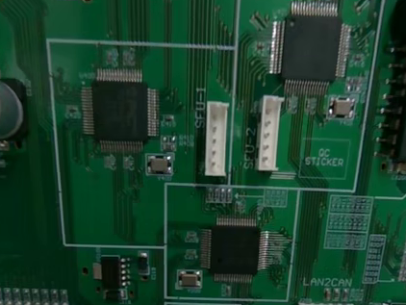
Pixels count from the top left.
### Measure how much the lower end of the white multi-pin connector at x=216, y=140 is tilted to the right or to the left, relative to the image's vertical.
left by 3°

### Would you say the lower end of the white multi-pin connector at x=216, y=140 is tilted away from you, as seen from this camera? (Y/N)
N

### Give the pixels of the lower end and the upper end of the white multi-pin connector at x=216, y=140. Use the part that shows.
x=214, y=175 and x=218, y=102

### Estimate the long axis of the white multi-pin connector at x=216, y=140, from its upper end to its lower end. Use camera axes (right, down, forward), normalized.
x=-0.05, y=0.98, z=-0.16

